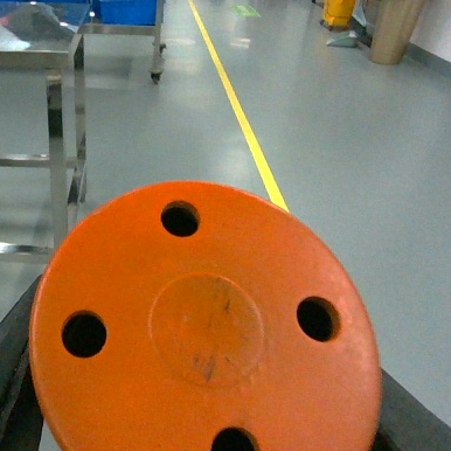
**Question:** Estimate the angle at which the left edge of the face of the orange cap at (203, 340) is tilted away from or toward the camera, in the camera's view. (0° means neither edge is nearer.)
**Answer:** 10° toward

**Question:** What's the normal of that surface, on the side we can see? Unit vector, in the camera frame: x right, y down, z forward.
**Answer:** [0.22, -0.16, -0.96]

